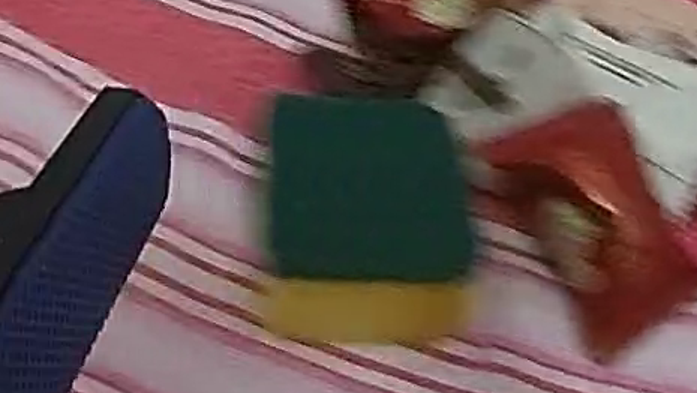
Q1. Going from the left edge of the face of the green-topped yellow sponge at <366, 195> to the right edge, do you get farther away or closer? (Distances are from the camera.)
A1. Farther away

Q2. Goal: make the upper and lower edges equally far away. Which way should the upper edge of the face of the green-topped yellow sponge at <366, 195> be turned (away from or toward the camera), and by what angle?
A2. Turn it 42 degrees toward the camera

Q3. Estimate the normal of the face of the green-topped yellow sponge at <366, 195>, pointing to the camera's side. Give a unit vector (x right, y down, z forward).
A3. (0.15, -0.66, -0.74)

